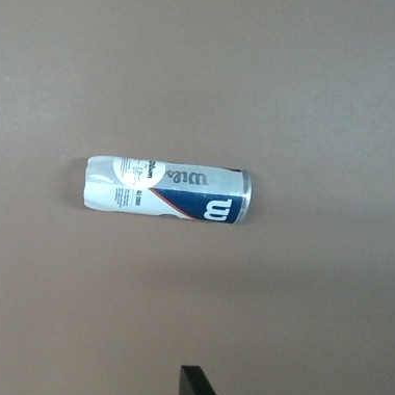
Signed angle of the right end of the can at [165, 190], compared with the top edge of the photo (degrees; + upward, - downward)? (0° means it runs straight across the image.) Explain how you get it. Ends: right [250, 201]; left [85, 180]
Result: -7
